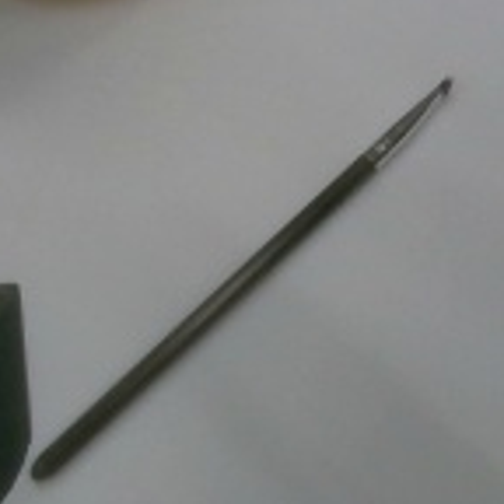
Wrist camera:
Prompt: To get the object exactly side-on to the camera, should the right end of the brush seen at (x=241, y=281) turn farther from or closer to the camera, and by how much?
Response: turn it closer to the camera by 18 deg

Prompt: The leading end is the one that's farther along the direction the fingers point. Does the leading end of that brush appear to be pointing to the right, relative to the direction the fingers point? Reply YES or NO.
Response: YES

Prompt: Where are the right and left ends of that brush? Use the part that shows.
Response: (x=453, y=82) and (x=32, y=476)

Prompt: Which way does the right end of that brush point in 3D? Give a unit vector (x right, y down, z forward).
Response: [0.70, -0.65, 0.31]

